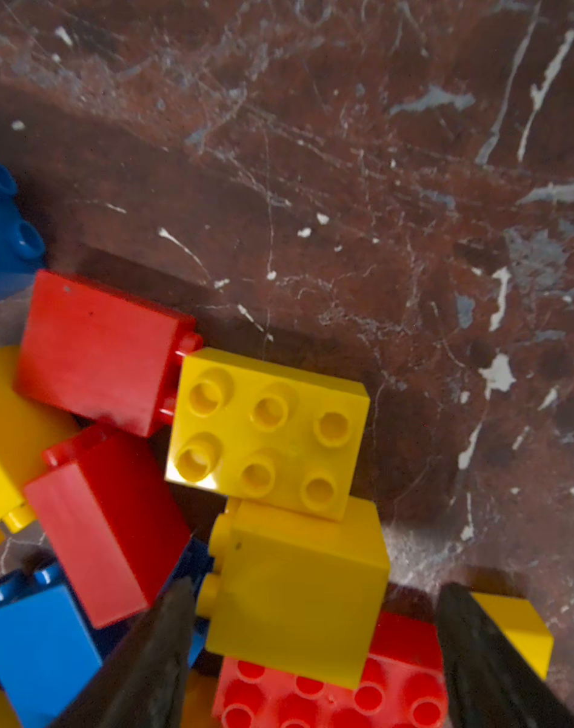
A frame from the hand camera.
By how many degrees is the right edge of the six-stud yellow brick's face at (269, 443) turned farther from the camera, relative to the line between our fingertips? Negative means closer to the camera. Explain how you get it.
Normal (right, down, forward): [-0.10, 0.11, -0.99]
Line between the fingertips: [1.00, 0.00, -0.05]
Result: -3

